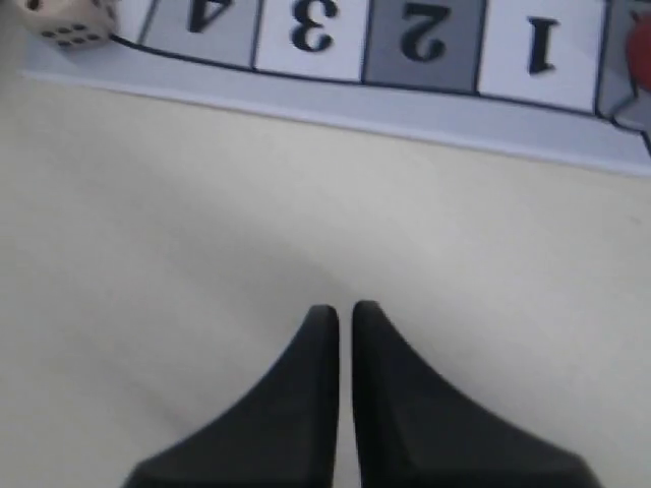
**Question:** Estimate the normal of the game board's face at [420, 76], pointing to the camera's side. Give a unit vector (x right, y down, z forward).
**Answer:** [-0.06, 0.00, -1.00]

